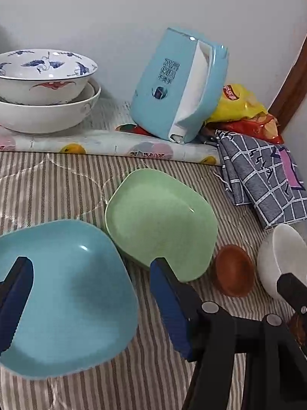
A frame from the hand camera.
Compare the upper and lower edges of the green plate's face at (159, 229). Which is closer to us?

the lower edge

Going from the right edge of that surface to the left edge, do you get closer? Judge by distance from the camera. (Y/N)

Y

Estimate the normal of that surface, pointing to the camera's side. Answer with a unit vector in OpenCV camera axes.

(0.38, -0.57, -0.73)

